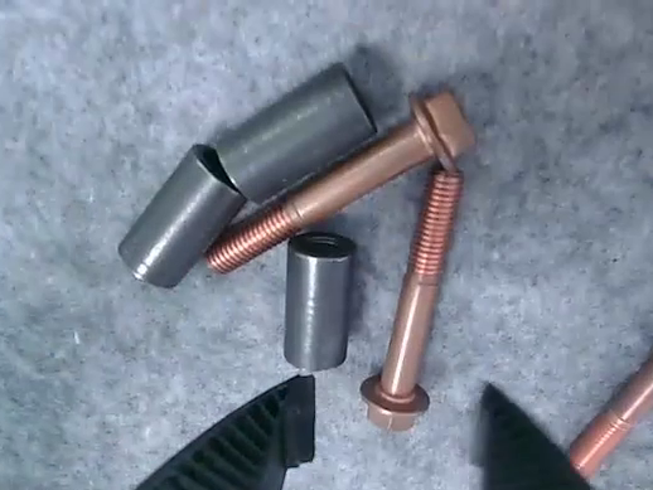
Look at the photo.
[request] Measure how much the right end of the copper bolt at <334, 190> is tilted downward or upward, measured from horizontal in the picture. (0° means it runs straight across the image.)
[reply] up by 30 degrees
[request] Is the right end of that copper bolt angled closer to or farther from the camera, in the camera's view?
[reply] closer
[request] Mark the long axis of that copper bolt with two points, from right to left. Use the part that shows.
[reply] <465, 115> and <208, 262>
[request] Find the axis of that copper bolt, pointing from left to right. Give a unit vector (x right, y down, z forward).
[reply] [0.83, -0.45, -0.34]
